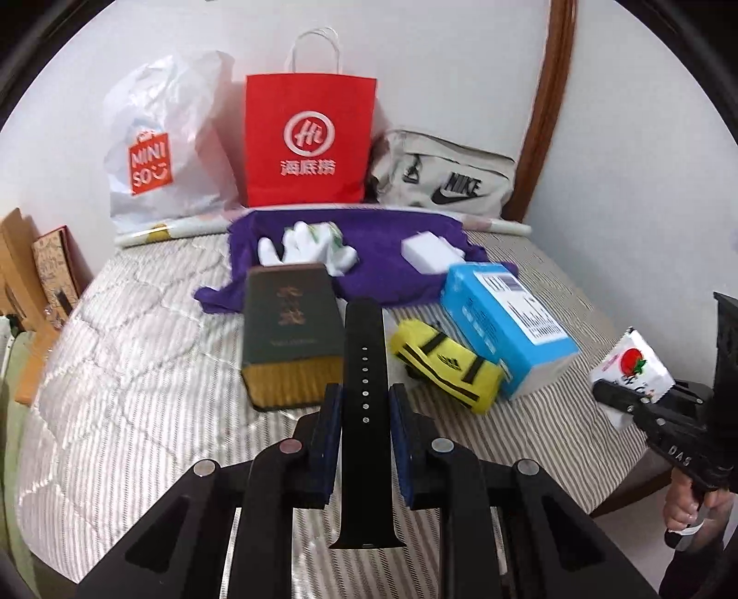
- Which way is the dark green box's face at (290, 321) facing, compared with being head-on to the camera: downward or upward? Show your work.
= Normal (right, down, forward): (0.13, -0.78, -0.61)
Result: up
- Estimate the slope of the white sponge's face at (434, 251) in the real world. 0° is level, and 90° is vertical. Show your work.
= Normal (right, down, forward): (-0.09, -0.68, -0.72)
Up: (0.14, -0.78, -0.61)
Result: 15°
